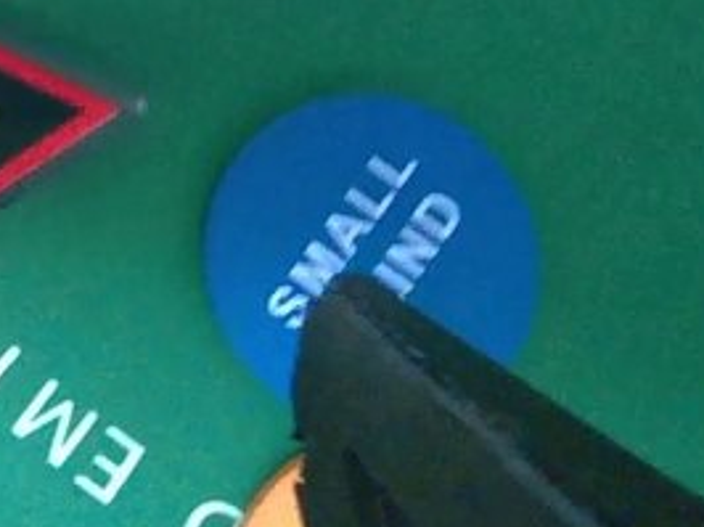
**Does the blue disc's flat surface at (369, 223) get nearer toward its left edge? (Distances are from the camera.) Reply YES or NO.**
YES

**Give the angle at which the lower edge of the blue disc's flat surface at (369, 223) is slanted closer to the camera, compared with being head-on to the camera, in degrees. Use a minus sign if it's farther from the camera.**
-7

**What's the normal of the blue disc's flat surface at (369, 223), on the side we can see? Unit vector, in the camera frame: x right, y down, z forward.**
(0.32, 0.15, -0.94)

